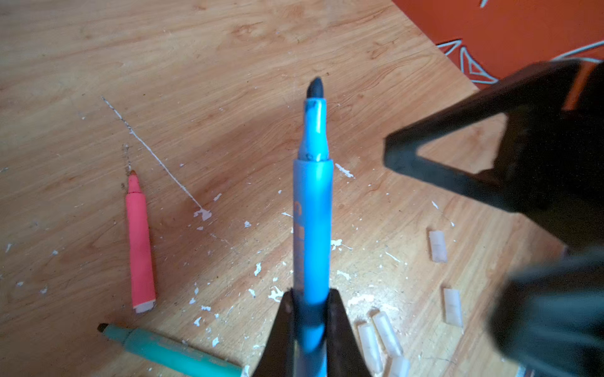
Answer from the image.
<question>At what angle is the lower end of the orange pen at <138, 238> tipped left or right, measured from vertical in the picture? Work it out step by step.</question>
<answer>Ends: lower <144, 311>; upper <133, 170>
Result: 4° right</answer>
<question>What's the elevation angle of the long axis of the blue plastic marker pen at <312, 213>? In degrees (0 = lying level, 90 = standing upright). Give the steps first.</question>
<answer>Ends: upper <315, 77>; lower <309, 376>
Axis, lower to upper (right, down, forward): (0.01, -0.98, -0.19)
Up: (0.22, -0.35, -0.91)
Result: 31°</answer>
